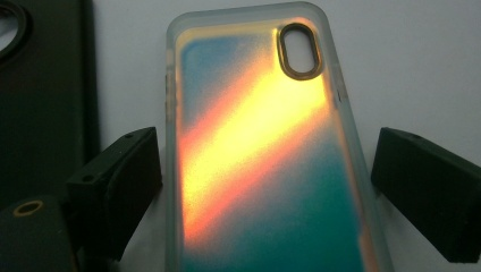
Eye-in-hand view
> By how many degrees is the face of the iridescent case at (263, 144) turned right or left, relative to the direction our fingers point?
0 degrees
